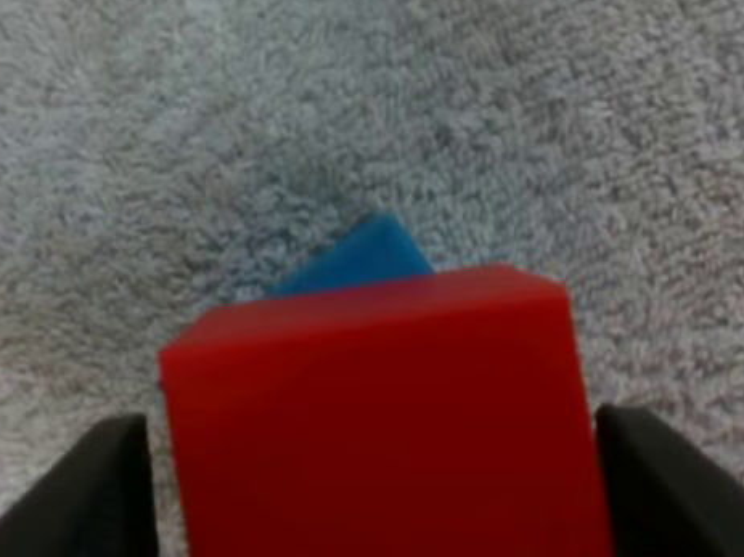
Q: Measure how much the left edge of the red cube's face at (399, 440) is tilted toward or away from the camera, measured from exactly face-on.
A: toward the camera by 2 deg
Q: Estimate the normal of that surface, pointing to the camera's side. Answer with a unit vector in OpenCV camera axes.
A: x=0.02, y=0.03, z=-1.00
